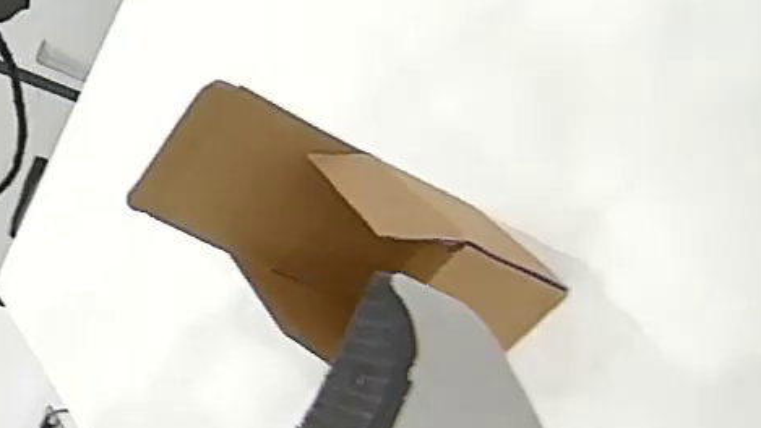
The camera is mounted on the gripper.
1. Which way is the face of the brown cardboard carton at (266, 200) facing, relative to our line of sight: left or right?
right
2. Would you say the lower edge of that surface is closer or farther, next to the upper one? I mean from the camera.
farther
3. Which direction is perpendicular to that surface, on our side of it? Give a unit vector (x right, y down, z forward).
x=0.39, y=0.47, z=-0.79
